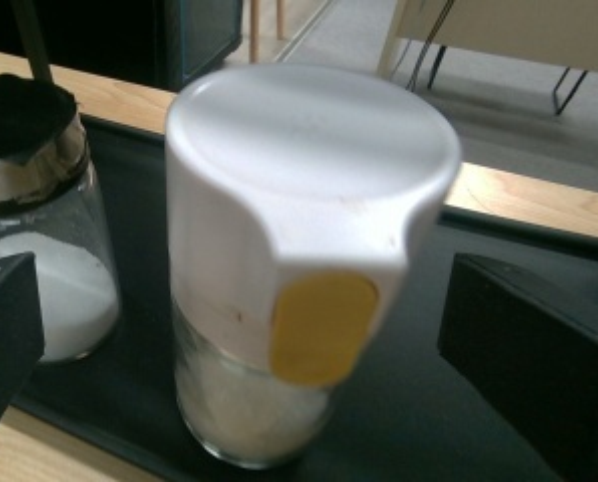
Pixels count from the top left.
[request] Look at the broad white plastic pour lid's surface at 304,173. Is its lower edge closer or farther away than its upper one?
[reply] Closer.
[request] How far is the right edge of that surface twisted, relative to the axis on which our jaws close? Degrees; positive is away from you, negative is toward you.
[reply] 1
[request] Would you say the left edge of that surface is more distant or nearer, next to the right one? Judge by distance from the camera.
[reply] Nearer.
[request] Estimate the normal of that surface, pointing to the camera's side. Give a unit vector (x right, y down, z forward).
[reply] (0.18, -0.72, -0.67)
